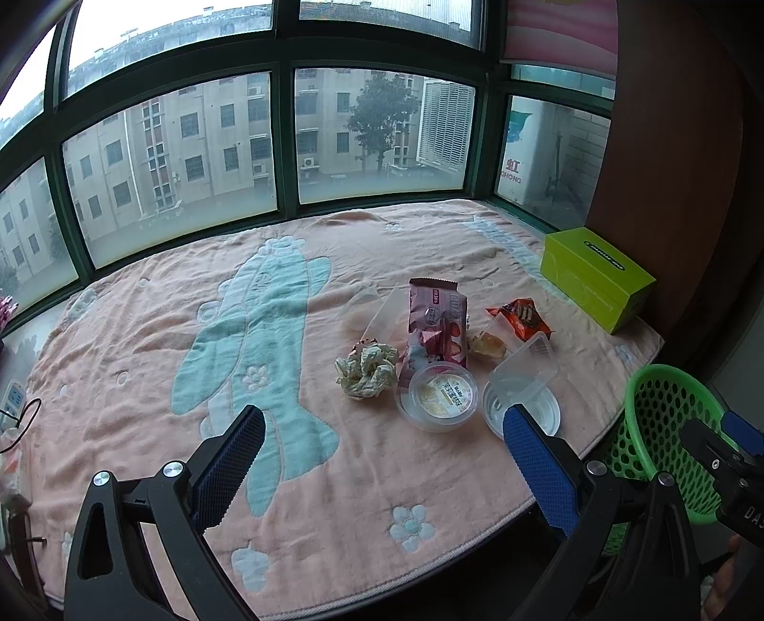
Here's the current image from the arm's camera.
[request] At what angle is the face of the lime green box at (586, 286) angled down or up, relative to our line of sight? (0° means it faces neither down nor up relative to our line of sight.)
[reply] 16° down
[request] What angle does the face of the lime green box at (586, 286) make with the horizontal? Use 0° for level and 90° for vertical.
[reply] 84°
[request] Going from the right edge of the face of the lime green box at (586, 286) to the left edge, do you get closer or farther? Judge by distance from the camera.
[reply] farther
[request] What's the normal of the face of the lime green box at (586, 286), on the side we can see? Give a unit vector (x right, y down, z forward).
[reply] x=-0.94, y=0.28, z=-0.22
